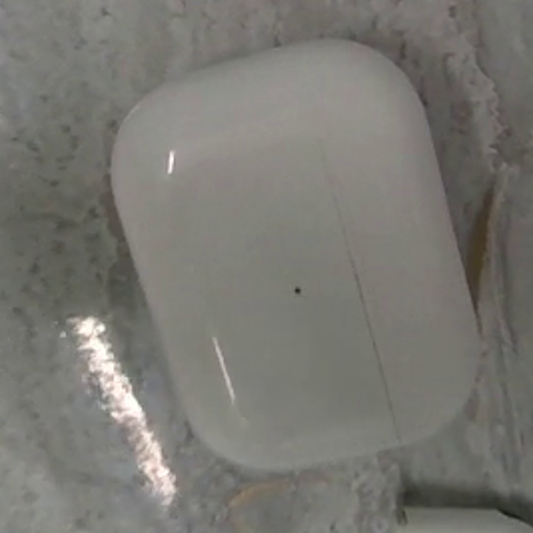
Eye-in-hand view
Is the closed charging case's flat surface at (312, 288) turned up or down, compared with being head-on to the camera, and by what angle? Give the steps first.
Normal (right, down, forward): x=-0.07, y=0.34, z=-0.94
Result: down by 21°
